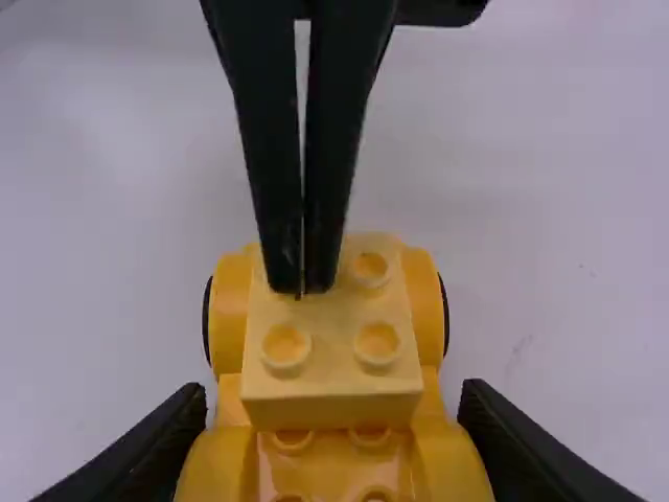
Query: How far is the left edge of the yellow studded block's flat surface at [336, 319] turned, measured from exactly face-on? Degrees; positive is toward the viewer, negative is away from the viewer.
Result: 0
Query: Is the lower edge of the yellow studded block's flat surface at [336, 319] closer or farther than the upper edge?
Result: Closer
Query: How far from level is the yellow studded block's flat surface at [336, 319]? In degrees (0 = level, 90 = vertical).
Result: 4 degrees
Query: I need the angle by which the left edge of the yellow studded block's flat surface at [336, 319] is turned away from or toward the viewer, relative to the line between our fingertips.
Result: Toward by 1 degree
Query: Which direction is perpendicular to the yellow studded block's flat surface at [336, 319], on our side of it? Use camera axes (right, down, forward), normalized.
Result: [0.00, -0.59, -0.81]
